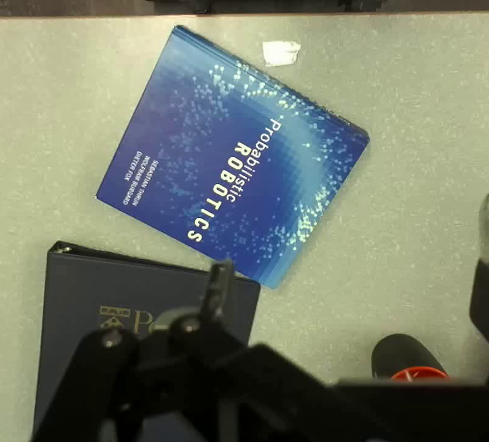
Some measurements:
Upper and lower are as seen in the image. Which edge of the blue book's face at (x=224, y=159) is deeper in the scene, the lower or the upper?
Lower.
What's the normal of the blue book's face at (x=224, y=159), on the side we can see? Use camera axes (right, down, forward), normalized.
(-0.05, 0.30, -0.95)
